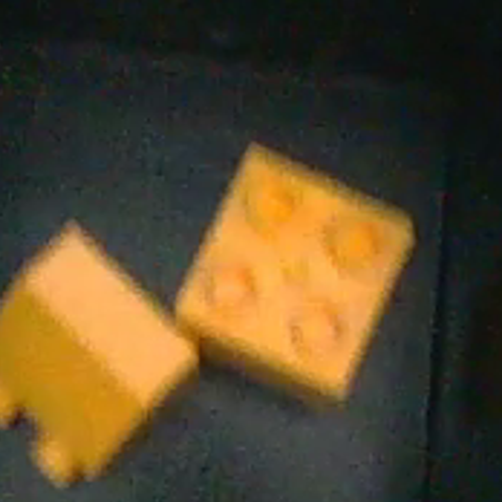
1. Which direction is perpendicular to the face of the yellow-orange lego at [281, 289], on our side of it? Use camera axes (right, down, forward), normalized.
x=0.03, y=-0.15, z=-0.99
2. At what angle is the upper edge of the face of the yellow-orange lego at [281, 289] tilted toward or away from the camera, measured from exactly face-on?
7 deg away.
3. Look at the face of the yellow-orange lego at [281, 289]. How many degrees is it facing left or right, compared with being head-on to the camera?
3 deg right.
